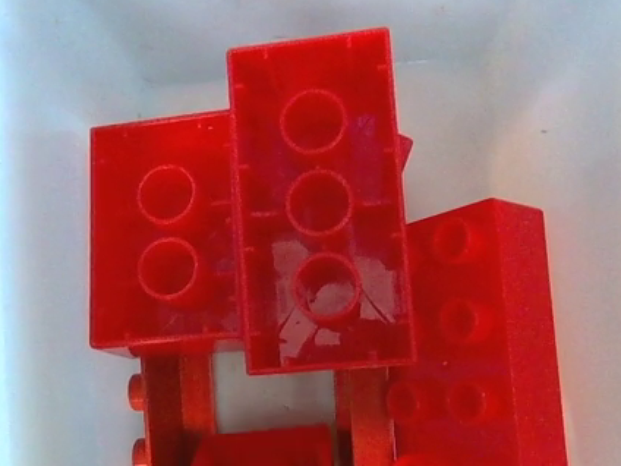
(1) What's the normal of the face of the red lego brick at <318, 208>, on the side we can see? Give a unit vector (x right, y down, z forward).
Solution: [-0.09, -0.21, -0.97]
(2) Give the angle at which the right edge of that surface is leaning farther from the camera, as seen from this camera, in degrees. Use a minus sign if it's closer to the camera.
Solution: -4
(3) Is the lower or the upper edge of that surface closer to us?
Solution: lower
